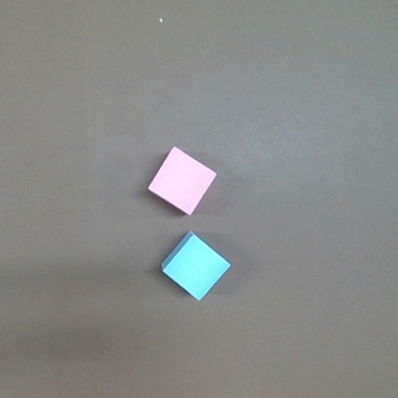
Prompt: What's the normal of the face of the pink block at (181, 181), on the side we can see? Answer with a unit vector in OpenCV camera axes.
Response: (0.03, 0.05, -1.00)

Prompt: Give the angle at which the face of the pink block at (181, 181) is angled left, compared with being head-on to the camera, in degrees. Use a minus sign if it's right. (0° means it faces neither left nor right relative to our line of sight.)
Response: 0

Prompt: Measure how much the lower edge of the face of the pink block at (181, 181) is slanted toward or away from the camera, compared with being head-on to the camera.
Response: Away by 1 deg.

